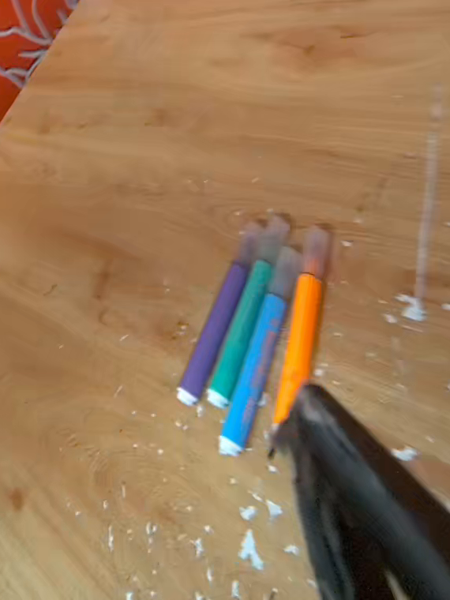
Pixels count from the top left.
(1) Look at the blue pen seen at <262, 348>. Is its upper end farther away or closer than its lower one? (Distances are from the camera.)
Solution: farther away
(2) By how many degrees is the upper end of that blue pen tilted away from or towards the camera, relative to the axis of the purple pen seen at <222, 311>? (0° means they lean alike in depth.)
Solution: 0°
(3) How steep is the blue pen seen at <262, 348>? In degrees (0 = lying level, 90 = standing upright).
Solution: 0°
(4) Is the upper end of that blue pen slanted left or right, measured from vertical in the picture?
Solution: right
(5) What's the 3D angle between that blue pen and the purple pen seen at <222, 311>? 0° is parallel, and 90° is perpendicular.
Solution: 3°
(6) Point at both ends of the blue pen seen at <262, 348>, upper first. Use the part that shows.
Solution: <292, 248> and <228, 457>
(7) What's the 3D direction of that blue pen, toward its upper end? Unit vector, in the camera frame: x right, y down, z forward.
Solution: x=0.37, y=-0.89, z=0.27
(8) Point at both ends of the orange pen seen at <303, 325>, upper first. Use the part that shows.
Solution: <321, 229> and <283, 428>
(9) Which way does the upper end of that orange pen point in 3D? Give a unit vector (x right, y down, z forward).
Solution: x=0.30, y=-0.89, z=0.33
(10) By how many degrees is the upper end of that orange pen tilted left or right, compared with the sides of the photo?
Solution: 11° right
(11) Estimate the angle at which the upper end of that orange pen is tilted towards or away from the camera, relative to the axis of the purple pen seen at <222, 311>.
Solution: 3° away
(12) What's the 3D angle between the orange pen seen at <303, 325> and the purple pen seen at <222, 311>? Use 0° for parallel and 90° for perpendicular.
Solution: 8°
